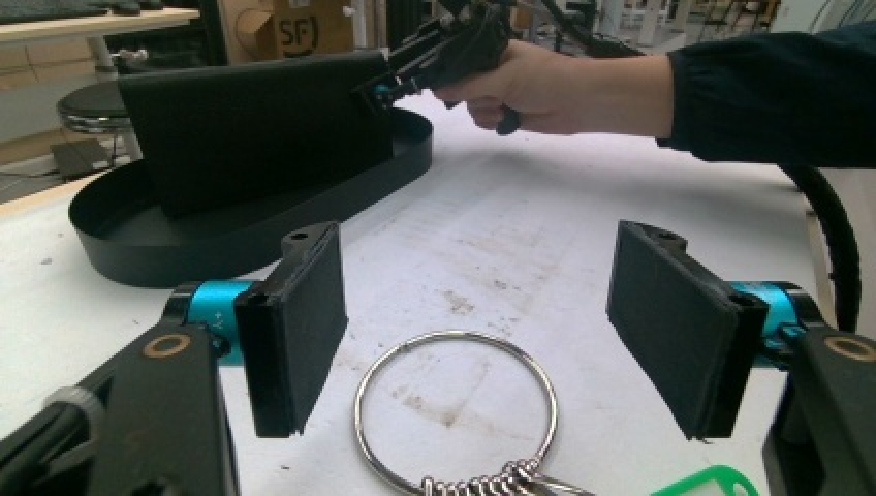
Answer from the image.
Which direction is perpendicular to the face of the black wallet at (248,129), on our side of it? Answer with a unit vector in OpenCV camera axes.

(0.46, 0.11, -0.88)

